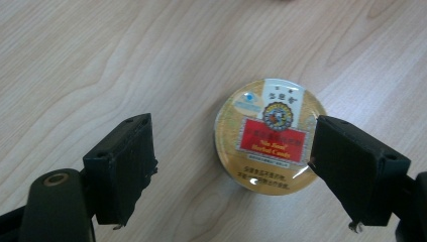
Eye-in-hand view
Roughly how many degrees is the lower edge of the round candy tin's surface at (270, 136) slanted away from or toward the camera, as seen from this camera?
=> toward by 4 degrees
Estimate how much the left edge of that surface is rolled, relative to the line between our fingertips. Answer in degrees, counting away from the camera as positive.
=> 1
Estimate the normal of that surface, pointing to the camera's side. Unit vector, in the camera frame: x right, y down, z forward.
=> x=-0.01, y=-0.13, z=-0.99
